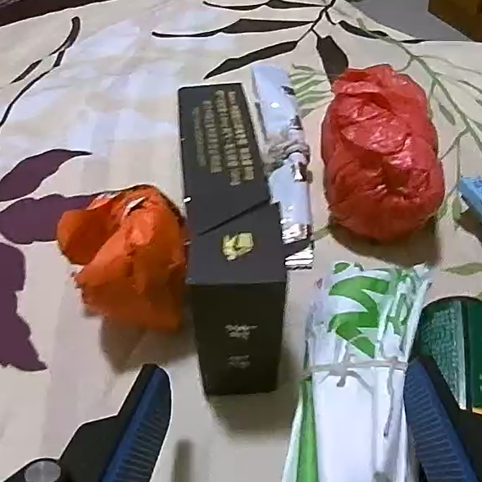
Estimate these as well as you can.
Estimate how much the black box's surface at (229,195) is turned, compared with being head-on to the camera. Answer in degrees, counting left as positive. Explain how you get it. Normal (right, down, forward): [-0.03, -0.69, -0.73]
Result: 4
